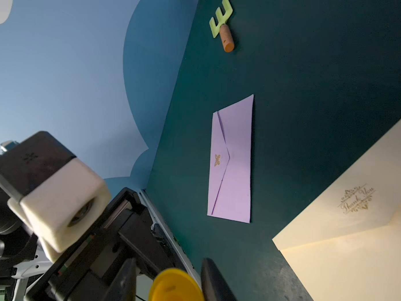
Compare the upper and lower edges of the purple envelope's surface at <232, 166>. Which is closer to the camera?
the lower edge
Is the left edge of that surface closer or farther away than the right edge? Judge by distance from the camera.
farther away
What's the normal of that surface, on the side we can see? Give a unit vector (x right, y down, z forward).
[-0.78, -0.23, -0.58]
